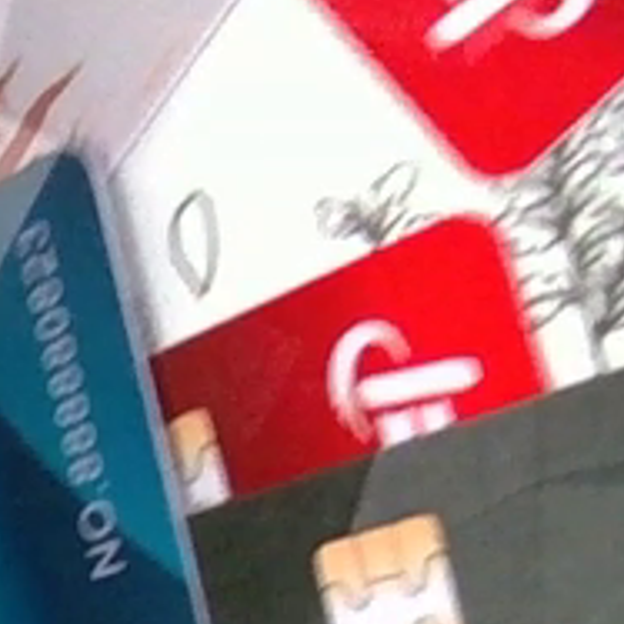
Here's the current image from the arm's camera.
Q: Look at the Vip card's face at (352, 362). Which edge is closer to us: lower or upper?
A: the lower edge
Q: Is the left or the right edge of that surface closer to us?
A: the right edge
